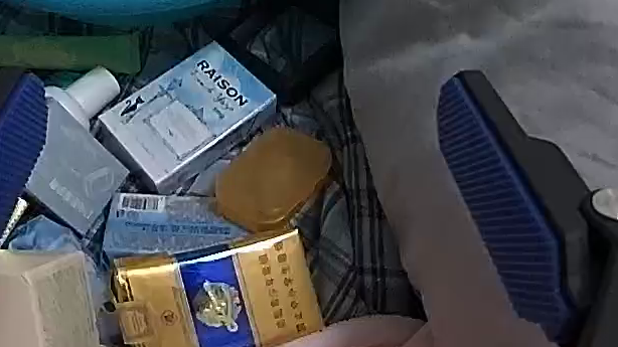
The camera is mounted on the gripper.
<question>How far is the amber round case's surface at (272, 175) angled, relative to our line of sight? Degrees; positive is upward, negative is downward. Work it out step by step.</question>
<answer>Normal (right, down, forward): (-0.03, -0.56, -0.83)
Result: 34</answer>
